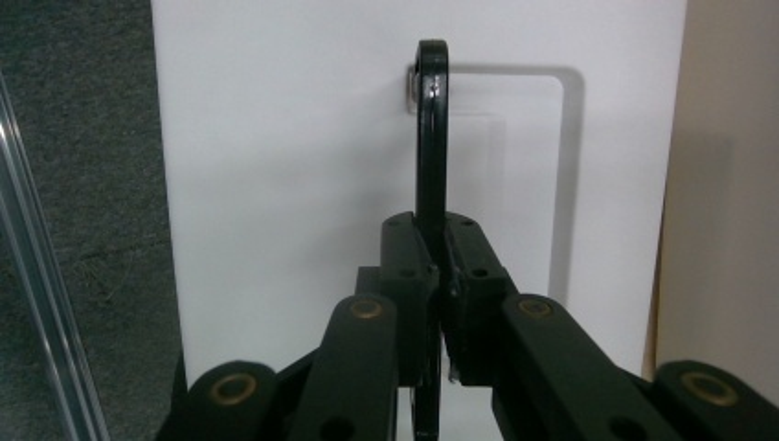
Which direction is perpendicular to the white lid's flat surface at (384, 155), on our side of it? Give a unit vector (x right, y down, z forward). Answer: x=0.05, y=0.20, z=-0.98
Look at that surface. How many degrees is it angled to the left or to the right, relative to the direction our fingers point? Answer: 3° right
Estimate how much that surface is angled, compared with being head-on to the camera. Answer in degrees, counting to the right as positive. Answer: 2
